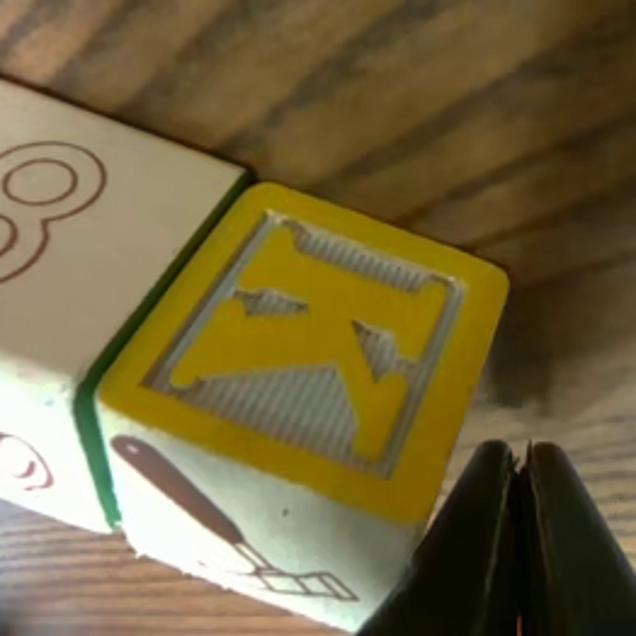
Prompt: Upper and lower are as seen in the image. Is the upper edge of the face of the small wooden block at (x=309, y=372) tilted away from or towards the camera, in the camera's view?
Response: away

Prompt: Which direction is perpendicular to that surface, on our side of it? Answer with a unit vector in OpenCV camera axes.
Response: (0.00, -0.48, -0.88)

